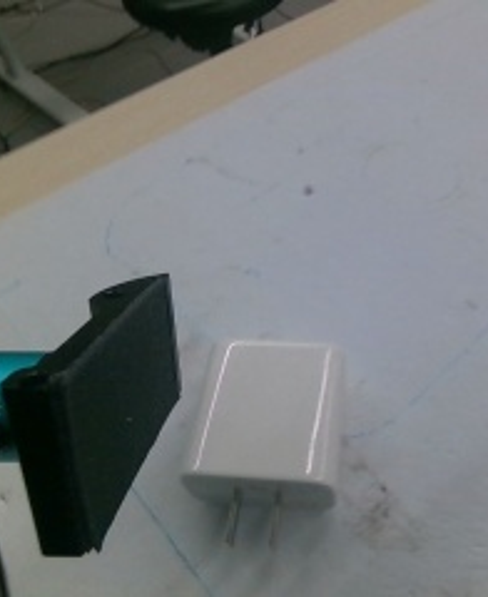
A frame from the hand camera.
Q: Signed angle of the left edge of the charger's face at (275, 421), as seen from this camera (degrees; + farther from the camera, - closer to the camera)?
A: 7
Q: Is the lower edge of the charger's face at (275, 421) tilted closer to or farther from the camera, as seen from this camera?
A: Closer
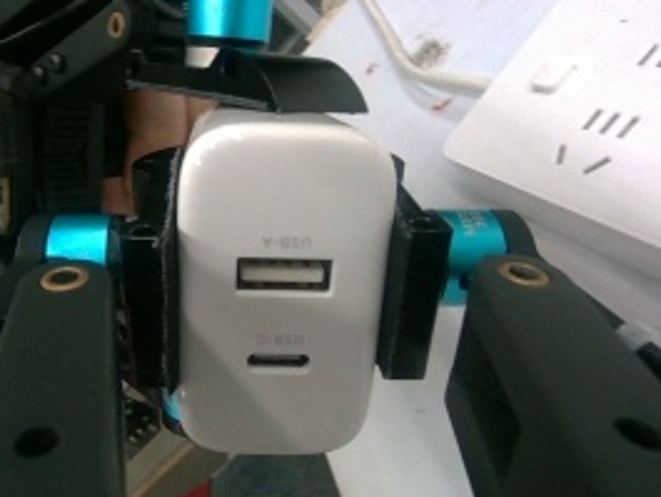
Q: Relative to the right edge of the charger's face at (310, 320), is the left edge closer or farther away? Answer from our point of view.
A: Closer
